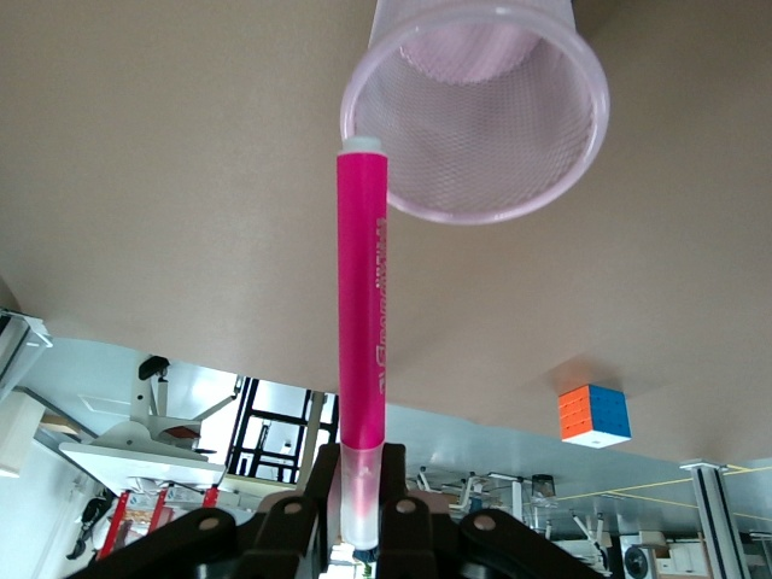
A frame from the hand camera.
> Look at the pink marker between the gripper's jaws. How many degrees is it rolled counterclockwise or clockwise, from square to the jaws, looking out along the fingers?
clockwise by 2°
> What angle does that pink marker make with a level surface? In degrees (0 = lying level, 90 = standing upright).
46°
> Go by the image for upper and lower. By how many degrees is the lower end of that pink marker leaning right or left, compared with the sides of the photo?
0°
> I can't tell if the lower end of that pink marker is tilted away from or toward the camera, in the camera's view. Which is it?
away
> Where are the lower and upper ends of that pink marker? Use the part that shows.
(359, 549) and (361, 137)
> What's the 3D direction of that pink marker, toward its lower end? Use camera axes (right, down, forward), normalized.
[-0.02, 0.98, 0.22]
